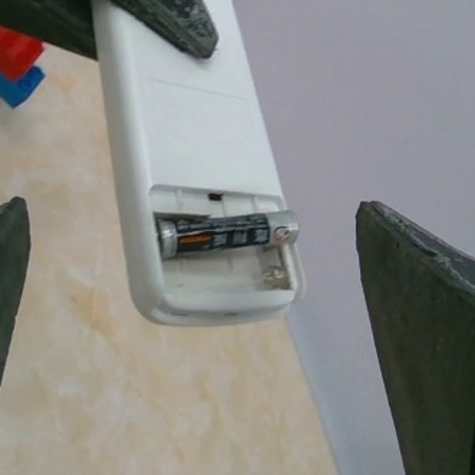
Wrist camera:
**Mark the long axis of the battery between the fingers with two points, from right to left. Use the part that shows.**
x=298, y=227 and x=158, y=240

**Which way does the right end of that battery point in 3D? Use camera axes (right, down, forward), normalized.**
(0.84, -0.09, 0.54)

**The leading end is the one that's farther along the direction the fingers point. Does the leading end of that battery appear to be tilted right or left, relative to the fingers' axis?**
Right

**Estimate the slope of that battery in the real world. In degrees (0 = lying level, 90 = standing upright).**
21 degrees

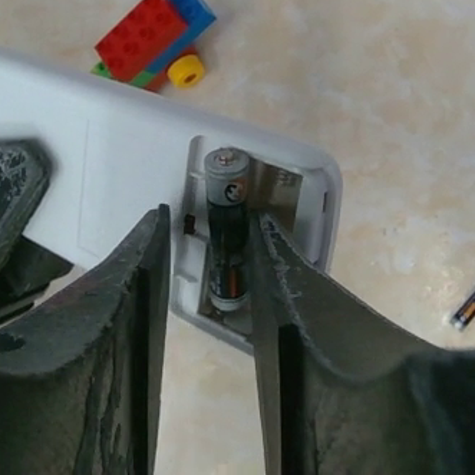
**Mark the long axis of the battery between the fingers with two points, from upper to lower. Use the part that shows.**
x=230, y=148 and x=225, y=310

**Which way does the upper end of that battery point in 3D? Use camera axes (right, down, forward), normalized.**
(0.03, -0.86, -0.52)

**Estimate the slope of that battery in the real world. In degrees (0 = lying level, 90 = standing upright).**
25 degrees

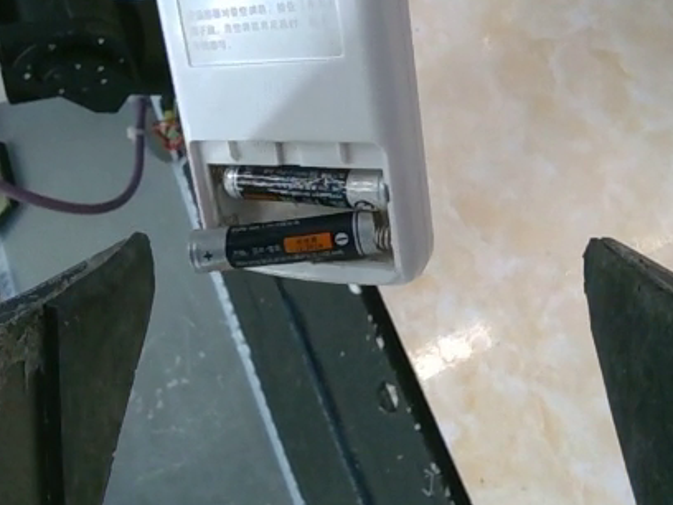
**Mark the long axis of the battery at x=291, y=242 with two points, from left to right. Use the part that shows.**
x=190, y=253 and x=390, y=230

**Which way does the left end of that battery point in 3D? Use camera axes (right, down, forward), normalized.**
(-0.94, 0.10, 0.33)

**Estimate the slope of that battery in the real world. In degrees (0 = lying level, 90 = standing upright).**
27 degrees

